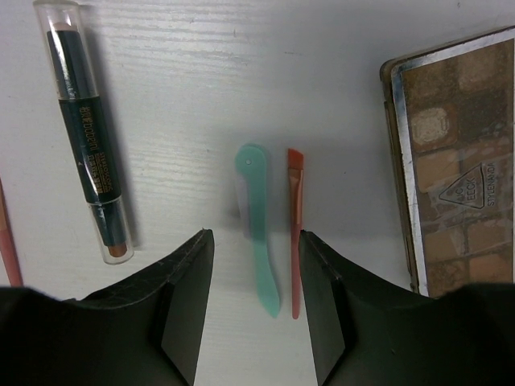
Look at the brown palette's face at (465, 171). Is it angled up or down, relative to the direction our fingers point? Up.
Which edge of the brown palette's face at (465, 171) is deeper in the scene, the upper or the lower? Lower.
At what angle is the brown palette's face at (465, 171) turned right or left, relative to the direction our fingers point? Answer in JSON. {"direction": "left", "degrees": 2}
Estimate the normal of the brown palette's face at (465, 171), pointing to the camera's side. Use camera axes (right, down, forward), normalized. x=-0.04, y=0.41, z=-0.91
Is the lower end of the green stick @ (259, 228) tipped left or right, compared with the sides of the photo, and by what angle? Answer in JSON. {"direction": "right", "degrees": 7}
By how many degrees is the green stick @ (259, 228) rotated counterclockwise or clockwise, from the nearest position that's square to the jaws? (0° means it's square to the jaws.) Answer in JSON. {"direction": "counterclockwise", "degrees": 6}
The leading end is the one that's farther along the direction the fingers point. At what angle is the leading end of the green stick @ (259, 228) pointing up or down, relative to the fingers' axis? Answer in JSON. {"direction": "up", "degrees": 65}
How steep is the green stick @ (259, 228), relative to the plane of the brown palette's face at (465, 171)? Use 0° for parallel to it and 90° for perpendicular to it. 0°.
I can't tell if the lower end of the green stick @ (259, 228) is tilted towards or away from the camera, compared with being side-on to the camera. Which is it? Away.
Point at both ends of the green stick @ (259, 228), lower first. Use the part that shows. (270, 318) and (248, 144)
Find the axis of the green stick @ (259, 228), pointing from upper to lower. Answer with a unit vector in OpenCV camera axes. x=0.11, y=0.91, z=0.40
